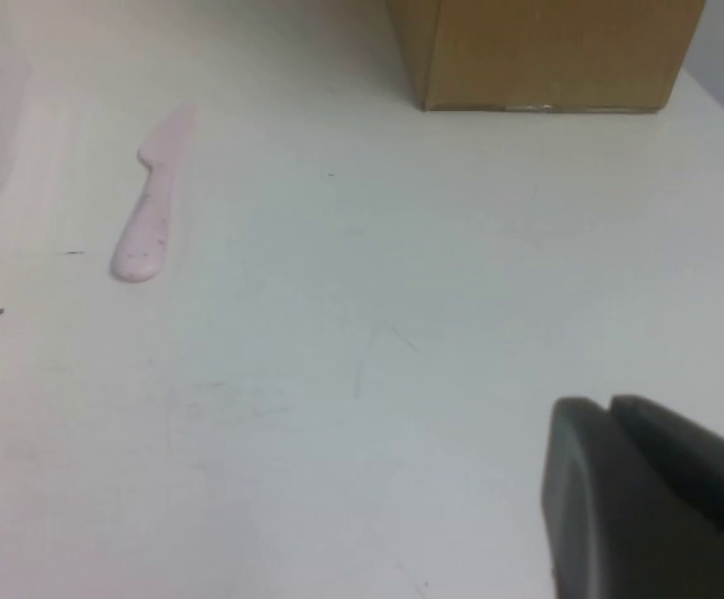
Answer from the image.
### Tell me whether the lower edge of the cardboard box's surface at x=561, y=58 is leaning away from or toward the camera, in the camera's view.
Away

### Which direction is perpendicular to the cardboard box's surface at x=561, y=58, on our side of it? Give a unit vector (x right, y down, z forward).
(0.06, 0.69, -0.72)

